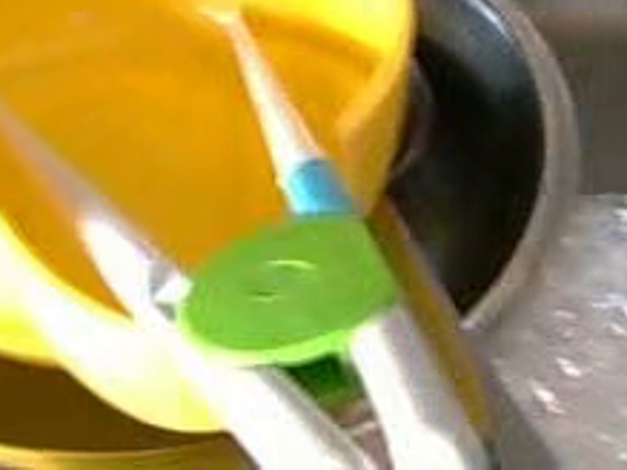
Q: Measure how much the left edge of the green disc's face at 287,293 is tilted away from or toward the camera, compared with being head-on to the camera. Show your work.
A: Normal (right, down, forward): [-0.09, -0.72, -0.69]
Result: 8 deg away from the camera
